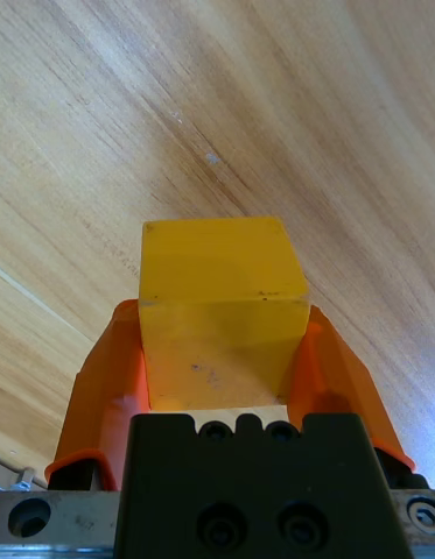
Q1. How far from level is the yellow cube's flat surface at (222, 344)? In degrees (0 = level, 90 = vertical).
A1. 5°

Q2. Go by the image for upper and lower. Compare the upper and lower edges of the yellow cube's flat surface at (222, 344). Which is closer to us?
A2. Upper

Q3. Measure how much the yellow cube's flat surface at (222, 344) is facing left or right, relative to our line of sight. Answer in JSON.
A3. {"direction": "right", "degrees": 7}

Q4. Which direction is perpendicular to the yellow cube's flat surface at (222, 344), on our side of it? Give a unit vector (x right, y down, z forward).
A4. x=0.08, y=0.62, z=-0.78

